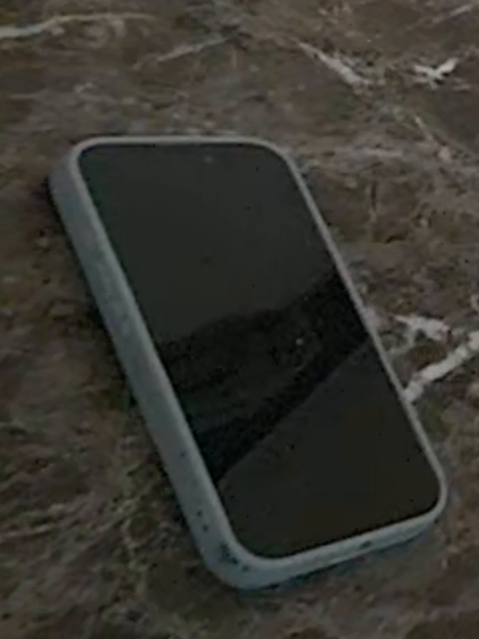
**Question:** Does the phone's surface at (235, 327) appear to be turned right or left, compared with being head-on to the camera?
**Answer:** Right.

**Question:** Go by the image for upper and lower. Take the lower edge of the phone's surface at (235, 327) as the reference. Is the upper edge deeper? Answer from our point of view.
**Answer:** Yes.

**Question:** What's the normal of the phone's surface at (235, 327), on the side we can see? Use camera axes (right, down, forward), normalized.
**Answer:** [0.52, -0.57, -0.63]

